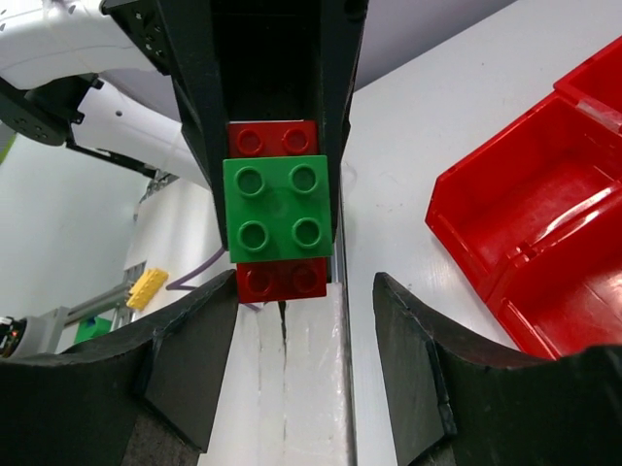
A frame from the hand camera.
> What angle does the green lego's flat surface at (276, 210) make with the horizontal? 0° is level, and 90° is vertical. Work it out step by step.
Normal (right, down, forward): (0.03, 0.00, -1.00)
Up: (-0.60, -0.43, -0.67)
Result: 49°
